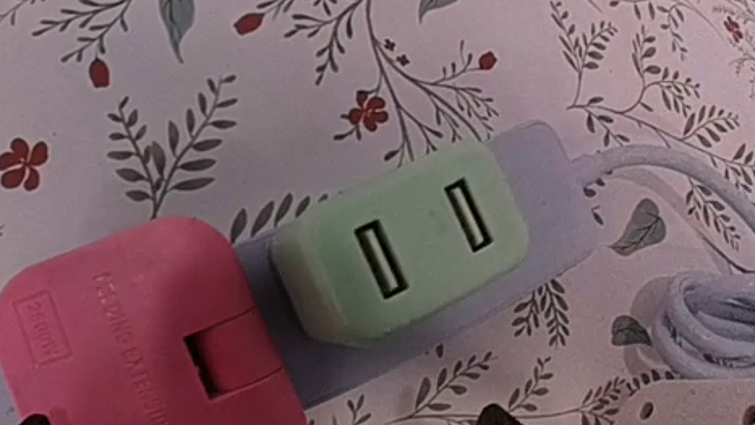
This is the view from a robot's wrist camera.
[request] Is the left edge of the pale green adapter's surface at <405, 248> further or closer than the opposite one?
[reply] closer
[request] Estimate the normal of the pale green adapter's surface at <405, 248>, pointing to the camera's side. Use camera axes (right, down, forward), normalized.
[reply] [0.29, -0.18, -0.94]
